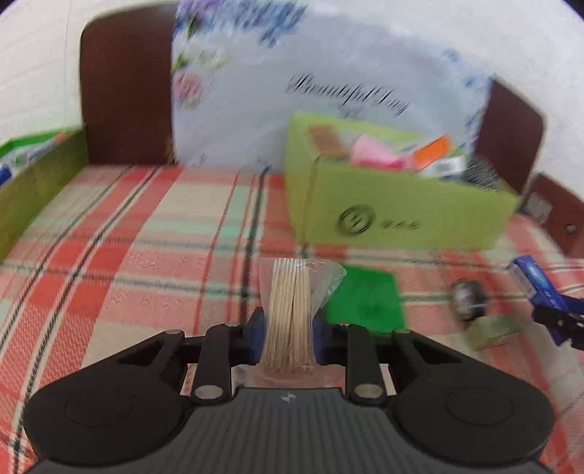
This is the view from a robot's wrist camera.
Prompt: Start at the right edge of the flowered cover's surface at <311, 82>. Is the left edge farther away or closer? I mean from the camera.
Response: closer

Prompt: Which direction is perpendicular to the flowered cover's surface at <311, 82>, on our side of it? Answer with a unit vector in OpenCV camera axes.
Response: (0.08, 0.61, -0.79)

